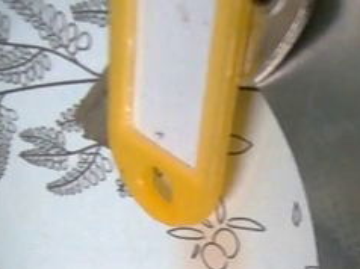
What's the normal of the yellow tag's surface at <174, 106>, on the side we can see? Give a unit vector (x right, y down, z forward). x=-0.69, y=0.19, z=-0.70
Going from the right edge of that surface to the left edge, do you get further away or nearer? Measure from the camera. Further away
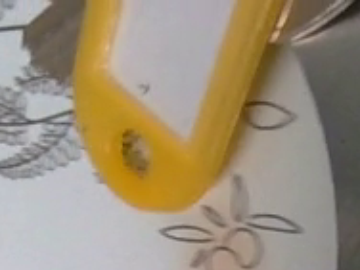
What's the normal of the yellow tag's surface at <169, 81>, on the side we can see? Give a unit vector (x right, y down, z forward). x=-0.56, y=0.03, z=-0.83
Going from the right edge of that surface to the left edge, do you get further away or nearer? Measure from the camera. Further away
